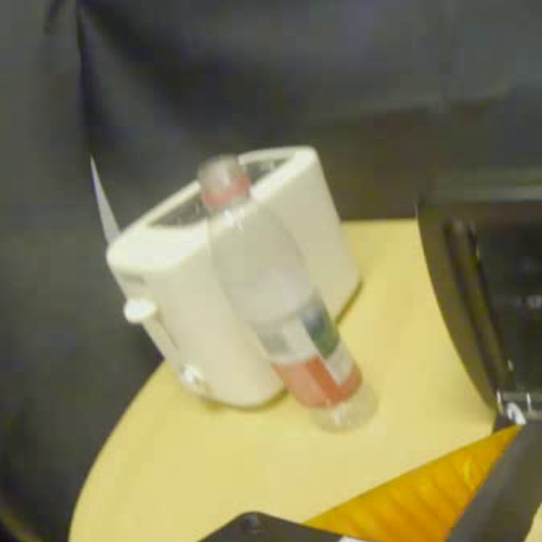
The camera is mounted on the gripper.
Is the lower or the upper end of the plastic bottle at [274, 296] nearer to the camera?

The upper end

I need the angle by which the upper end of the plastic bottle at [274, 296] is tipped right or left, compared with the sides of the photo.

29 degrees left

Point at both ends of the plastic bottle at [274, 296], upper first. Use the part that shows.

[212, 157] and [360, 424]

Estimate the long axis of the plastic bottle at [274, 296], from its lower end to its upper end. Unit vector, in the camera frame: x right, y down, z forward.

[-0.41, -0.85, -0.32]

